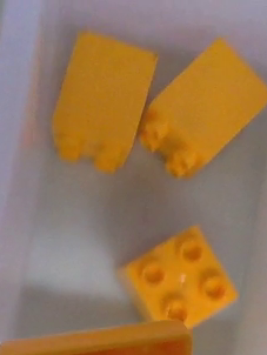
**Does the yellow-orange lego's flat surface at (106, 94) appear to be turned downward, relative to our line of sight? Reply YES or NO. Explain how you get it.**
Normal (right, down, forward): (0.11, -0.18, -0.98)
Result: NO

